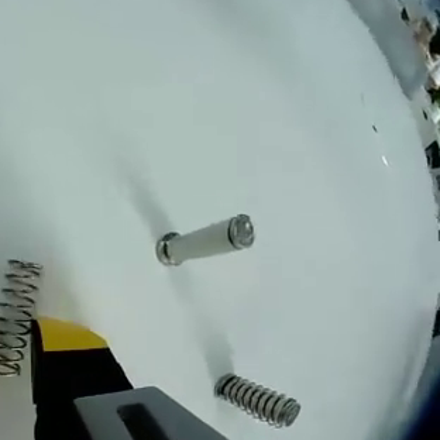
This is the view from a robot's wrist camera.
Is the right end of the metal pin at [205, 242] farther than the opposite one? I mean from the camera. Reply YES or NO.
NO
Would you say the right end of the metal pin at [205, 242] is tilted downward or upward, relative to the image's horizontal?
Upward
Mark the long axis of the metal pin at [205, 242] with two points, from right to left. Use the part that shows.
[253, 229] and [156, 254]
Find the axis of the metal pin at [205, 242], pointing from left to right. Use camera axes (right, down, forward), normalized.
x=0.59, y=-0.19, z=-0.78
